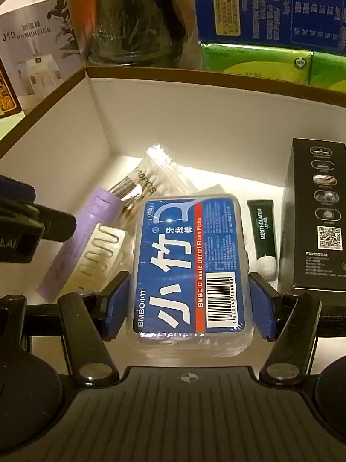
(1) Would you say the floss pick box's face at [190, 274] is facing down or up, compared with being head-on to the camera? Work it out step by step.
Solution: Normal (right, down, forward): (-0.12, -0.56, -0.82)
Result: up
